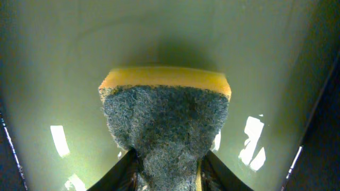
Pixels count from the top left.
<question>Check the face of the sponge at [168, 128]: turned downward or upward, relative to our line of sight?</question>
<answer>downward</answer>
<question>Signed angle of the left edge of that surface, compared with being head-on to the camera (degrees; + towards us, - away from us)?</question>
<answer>-4</answer>
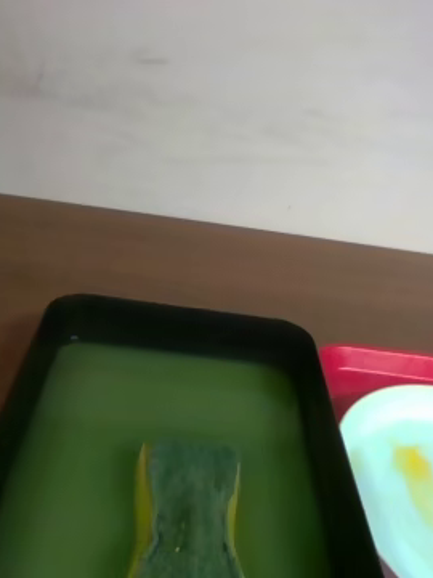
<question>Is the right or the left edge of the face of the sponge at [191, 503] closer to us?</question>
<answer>the left edge</answer>
